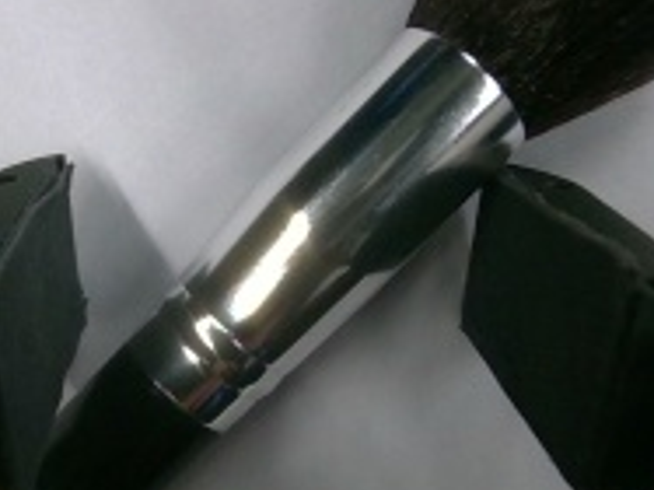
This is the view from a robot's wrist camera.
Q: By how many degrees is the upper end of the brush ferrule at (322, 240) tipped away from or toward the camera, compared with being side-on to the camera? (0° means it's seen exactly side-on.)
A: away from the camera by 1 deg
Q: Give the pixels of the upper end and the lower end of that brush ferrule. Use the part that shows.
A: (484, 71) and (171, 398)
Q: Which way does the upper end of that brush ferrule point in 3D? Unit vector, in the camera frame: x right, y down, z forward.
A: [0.69, -0.72, 0.02]
